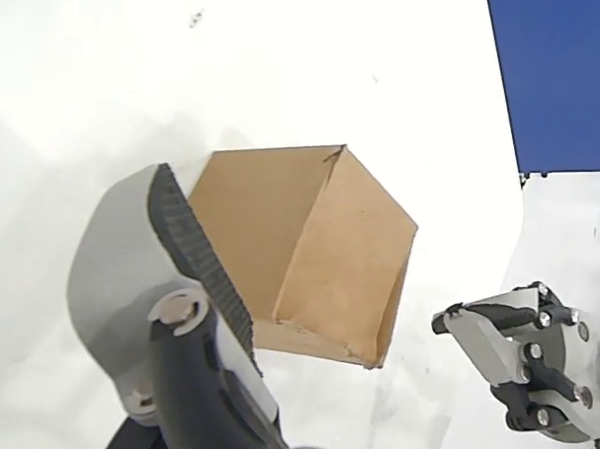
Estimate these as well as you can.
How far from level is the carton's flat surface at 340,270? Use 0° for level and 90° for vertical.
4°.
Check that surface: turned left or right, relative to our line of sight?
Right.
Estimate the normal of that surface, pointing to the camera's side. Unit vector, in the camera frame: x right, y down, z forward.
(0.71, 0.04, -0.71)
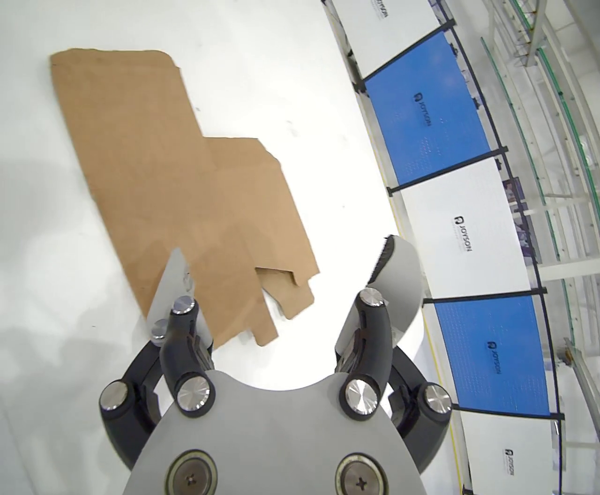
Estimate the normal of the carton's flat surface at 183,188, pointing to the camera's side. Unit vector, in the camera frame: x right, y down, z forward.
(0.73, -0.22, -0.64)
